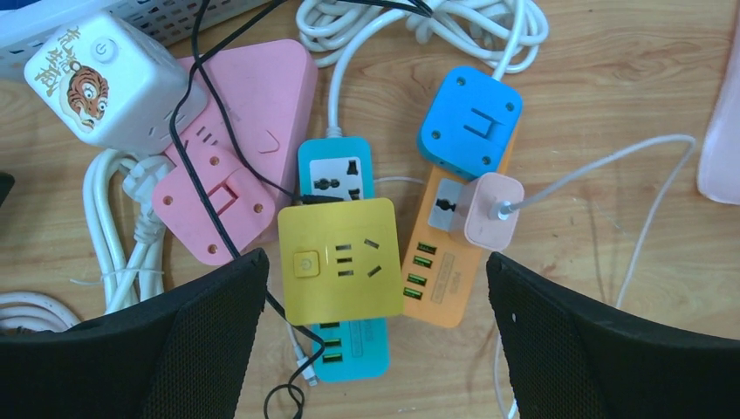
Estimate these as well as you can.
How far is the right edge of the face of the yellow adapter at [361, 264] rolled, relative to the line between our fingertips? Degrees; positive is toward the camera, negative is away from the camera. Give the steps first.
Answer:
Normal (right, down, forward): x=-0.02, y=-0.10, z=-0.99
Line between the fingertips: x=1.00, y=0.02, z=-0.03
Result: 0
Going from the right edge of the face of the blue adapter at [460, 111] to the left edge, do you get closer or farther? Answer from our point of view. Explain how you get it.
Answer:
Normal (right, down, forward): x=0.10, y=-0.11, z=-0.99
Result: closer
